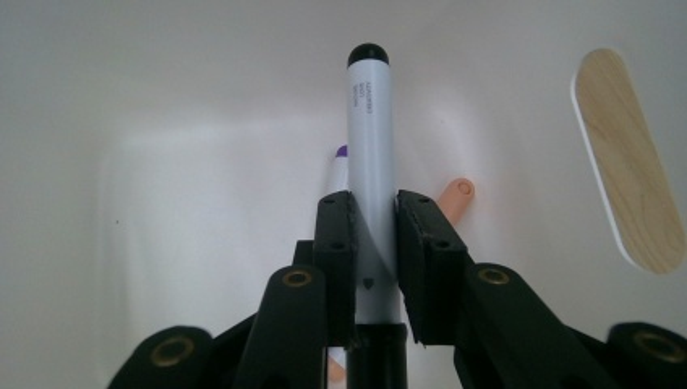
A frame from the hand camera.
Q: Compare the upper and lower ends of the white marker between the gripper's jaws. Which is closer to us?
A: The lower end
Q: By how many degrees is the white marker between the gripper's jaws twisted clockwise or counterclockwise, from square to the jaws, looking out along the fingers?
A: 0°
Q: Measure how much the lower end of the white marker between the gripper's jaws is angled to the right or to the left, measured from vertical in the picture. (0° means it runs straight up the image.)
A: To the right by 2°
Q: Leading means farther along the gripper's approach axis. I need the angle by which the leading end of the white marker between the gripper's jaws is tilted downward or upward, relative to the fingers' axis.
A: Upward by 57°
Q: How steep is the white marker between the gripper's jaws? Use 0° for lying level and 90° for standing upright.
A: 3°
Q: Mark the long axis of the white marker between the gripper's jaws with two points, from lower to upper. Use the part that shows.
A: column 379, row 323 and column 371, row 44
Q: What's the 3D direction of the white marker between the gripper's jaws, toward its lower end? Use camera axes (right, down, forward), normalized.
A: x=0.00, y=0.96, z=-0.26
